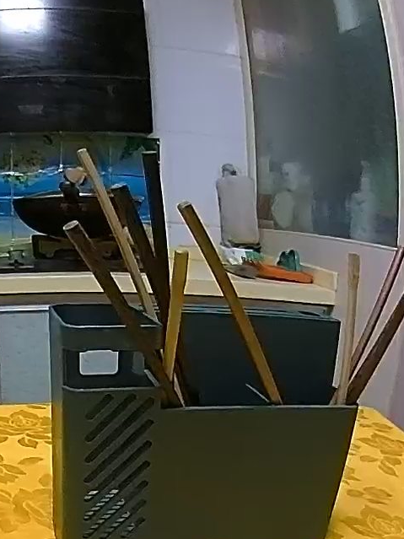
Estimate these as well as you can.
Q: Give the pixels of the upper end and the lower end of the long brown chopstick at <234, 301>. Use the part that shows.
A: <182, 202> and <277, 405>
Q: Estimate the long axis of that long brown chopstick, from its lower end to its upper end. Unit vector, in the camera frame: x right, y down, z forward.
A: [-0.38, -0.76, -0.52]
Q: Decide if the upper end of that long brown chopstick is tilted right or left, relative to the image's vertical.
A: Left.
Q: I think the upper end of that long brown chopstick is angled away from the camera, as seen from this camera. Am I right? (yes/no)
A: No.
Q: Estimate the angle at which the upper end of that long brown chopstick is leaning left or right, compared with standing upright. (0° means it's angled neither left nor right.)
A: Left by 27 degrees.
